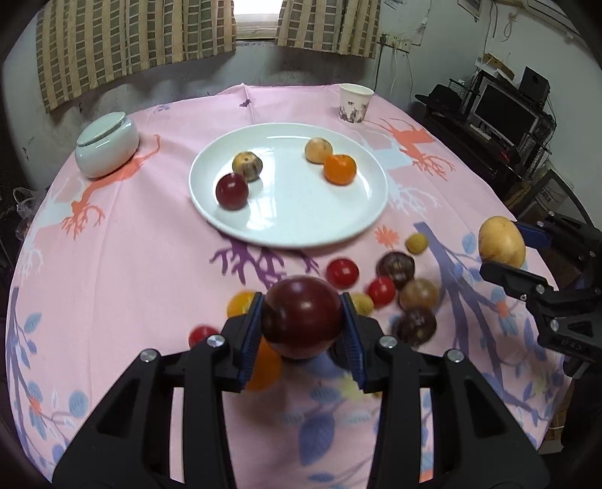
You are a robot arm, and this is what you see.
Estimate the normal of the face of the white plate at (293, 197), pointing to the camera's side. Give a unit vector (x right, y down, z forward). (0.12, -0.57, -0.81)
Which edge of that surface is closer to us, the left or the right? left
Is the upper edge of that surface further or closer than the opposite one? further
